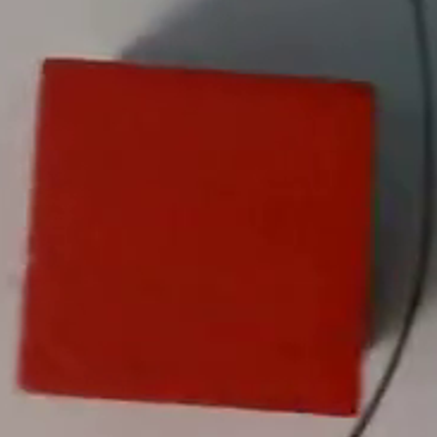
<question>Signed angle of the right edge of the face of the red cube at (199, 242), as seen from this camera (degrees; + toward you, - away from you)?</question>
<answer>7</answer>
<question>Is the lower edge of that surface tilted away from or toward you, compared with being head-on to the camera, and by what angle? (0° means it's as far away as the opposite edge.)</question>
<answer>Away from me by 5 degrees.</answer>
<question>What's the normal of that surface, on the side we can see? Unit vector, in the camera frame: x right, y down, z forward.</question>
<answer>[-0.10, 0.07, -0.99]</answer>
